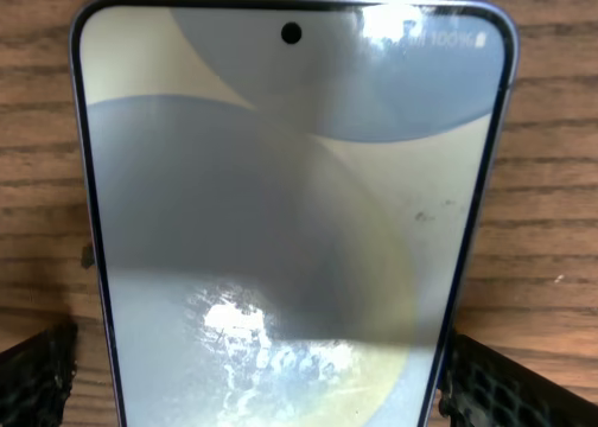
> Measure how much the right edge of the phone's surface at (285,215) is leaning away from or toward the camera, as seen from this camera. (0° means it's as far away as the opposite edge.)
Away by 2°
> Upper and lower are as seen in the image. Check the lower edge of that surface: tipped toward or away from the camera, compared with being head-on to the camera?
Away
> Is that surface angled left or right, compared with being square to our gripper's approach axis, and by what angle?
Left by 1°
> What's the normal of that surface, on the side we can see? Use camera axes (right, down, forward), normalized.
(0.07, 0.36, -0.93)
